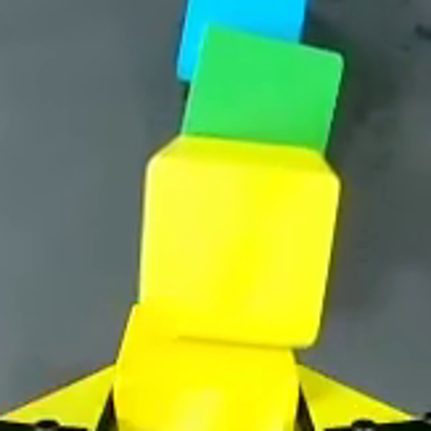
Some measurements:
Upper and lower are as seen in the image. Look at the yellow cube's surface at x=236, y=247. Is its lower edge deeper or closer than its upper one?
deeper
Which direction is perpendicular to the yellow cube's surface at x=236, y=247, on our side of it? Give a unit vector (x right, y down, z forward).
(-0.05, 0.23, -0.97)
